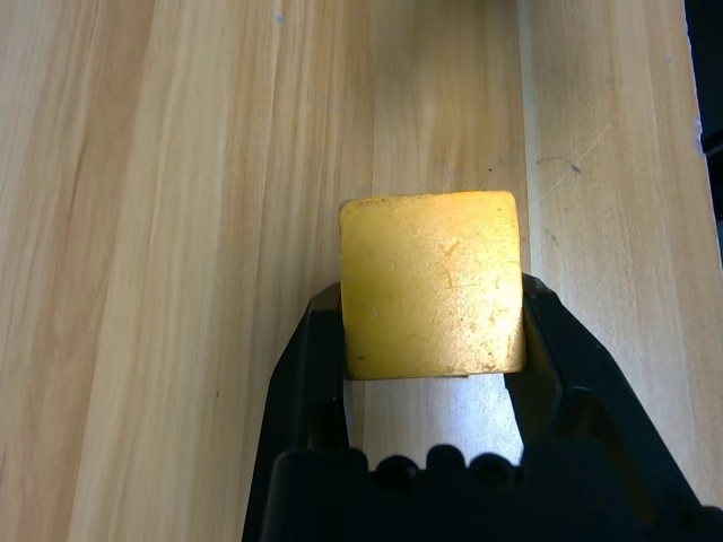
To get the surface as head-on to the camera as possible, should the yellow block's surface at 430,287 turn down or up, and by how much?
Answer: turn it down by 4 degrees
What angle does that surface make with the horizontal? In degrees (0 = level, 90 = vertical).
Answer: 5 degrees
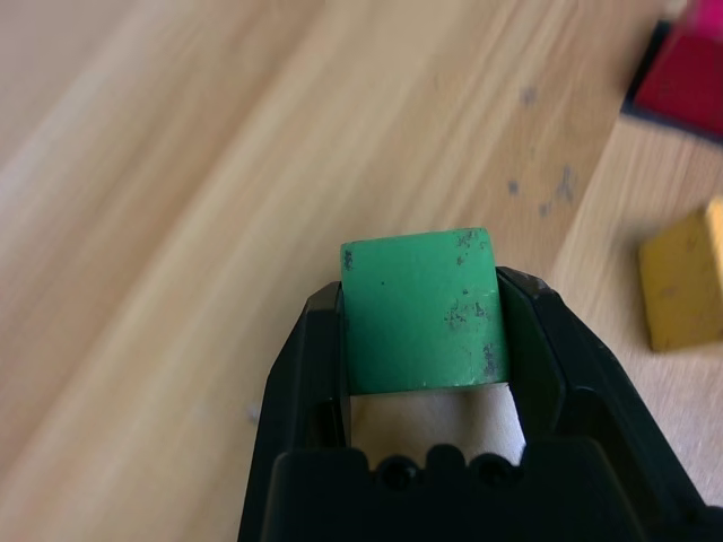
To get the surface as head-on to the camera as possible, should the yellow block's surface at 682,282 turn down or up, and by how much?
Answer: turn it down by 4 degrees
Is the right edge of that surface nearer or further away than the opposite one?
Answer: nearer
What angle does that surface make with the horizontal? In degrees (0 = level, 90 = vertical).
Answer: 89 degrees
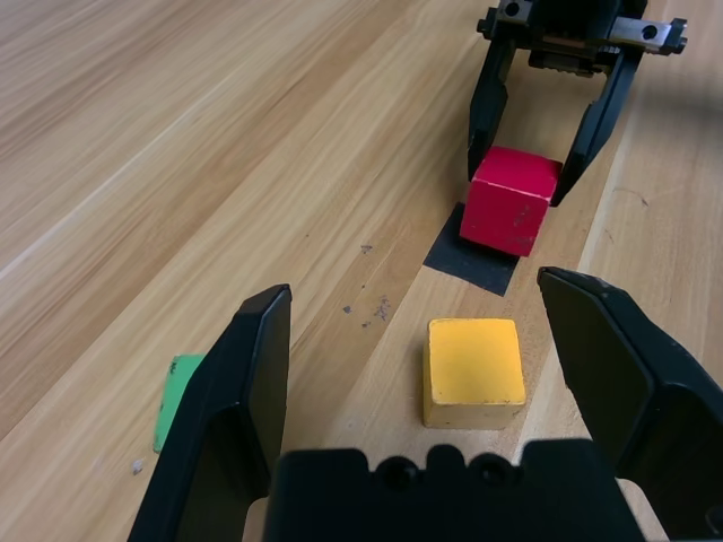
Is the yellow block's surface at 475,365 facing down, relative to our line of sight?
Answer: no
